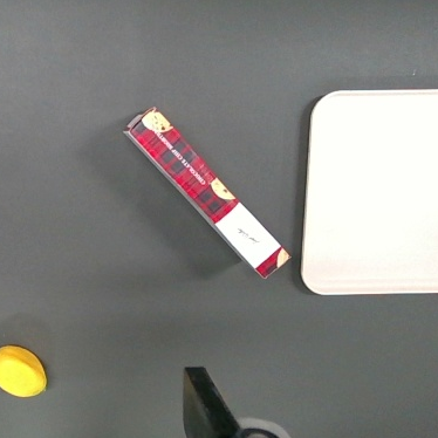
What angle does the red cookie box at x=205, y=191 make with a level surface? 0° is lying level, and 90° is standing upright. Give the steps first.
Ends: lower x=277, y=270; upper x=136, y=115
Axis, upper to lower (right, down, forward): (0.62, 0.71, 0.32)
Up: (0.29, 0.17, -0.94)
Result: 0 deg

